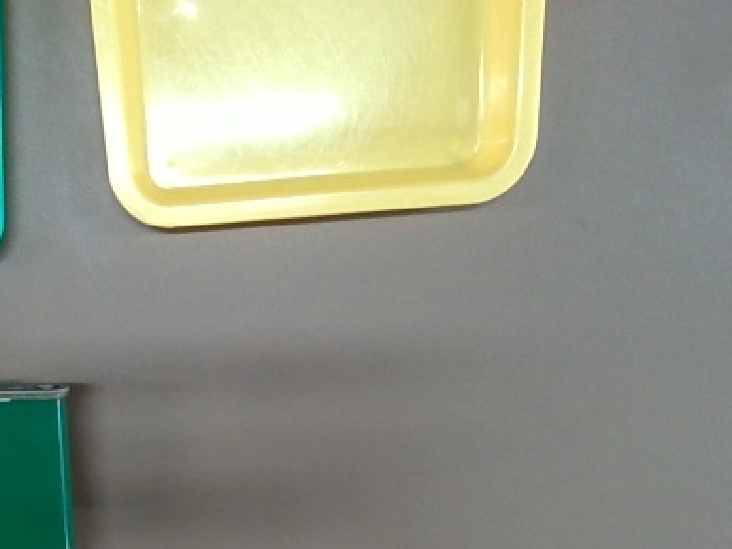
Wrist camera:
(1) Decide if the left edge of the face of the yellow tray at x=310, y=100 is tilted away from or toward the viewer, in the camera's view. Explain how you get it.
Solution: Normal (right, down, forward): (0.23, 0.06, -0.97)
Result: Toward.
